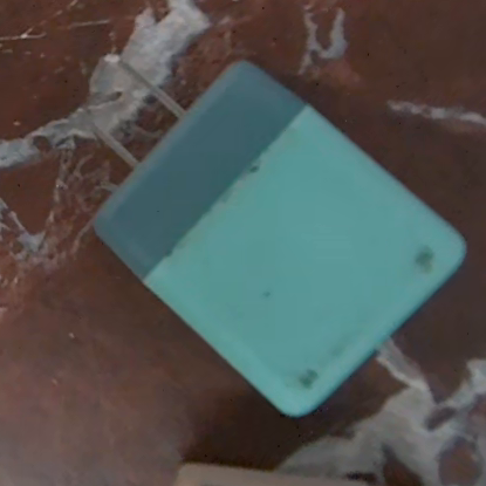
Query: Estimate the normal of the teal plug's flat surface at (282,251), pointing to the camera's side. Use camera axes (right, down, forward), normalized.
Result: [0.08, 0.07, -0.99]
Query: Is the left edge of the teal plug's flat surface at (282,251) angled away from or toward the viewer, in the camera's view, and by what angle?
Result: toward by 7 degrees
